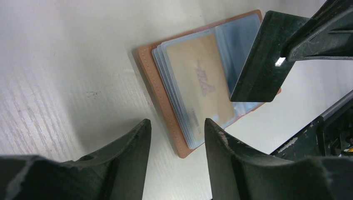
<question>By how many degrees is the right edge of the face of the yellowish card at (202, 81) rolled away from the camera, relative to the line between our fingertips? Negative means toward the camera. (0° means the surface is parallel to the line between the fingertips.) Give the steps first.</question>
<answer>Normal (right, down, forward): [0.49, 0.03, -0.87]
Line between the fingertips: [1.00, -0.01, -0.01]
Result: 30</answer>
